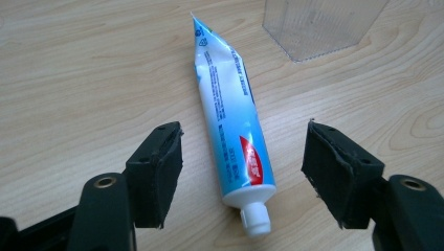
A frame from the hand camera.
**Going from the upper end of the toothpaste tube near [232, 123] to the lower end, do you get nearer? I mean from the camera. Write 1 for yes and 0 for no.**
1

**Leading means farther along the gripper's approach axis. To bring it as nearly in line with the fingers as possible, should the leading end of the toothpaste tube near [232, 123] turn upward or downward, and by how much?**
turn it 40 deg down

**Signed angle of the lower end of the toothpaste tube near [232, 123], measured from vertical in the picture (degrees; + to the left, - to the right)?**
-14

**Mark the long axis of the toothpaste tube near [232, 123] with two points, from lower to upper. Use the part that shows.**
[260, 235] and [205, 11]

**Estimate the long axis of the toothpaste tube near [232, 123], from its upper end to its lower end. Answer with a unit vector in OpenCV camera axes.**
[0.18, 0.83, -0.53]

